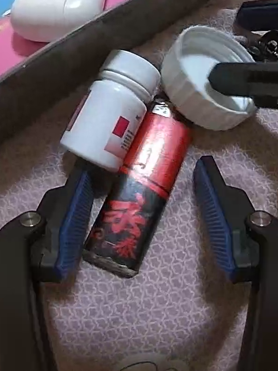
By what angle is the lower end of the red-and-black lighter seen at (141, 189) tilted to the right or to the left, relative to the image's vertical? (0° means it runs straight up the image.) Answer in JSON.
{"direction": "left", "degrees": 23}
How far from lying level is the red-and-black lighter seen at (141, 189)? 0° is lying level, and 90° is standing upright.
2°
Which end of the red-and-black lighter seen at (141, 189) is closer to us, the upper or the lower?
the lower end
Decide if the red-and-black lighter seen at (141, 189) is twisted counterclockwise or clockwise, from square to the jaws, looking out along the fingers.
CW
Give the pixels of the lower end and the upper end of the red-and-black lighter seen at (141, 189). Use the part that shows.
(105, 270) and (176, 105)
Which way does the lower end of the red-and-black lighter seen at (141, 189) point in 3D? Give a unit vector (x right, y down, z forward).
[-0.38, 0.91, -0.17]
